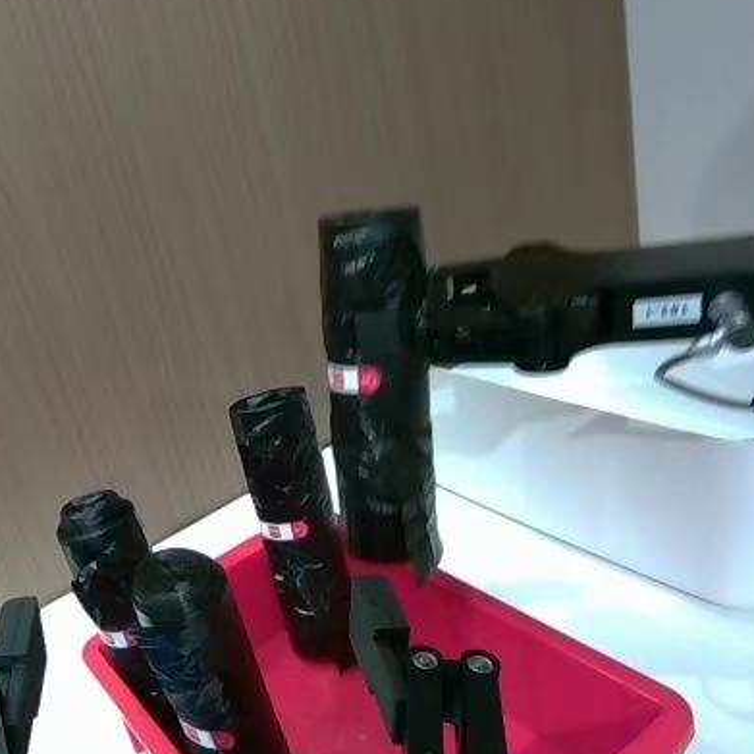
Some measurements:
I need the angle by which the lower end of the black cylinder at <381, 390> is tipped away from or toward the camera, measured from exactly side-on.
14° away.
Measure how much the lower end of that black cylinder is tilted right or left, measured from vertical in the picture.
3° right.
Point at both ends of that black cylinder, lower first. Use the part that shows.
<391, 575> and <371, 210>
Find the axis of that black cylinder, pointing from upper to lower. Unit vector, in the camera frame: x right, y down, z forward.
[0.05, 0.98, 0.21]
